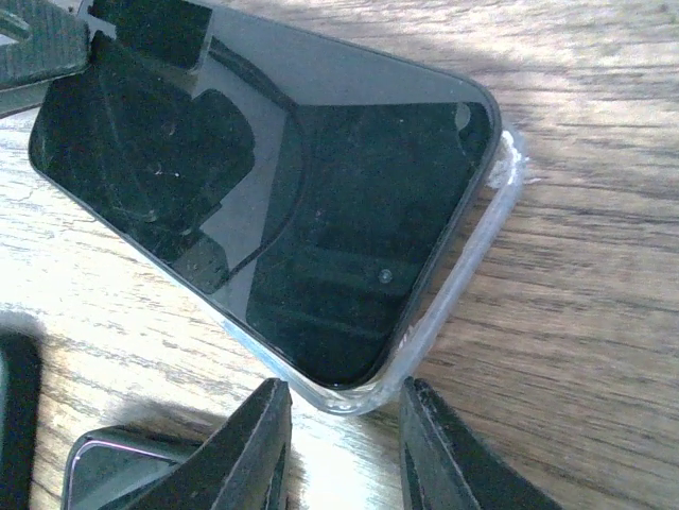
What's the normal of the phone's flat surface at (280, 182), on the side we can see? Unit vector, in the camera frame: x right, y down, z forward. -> x=-0.41, y=-0.06, z=-0.91
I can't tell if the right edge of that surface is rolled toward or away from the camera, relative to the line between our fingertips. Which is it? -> Toward
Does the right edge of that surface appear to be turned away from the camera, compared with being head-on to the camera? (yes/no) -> No
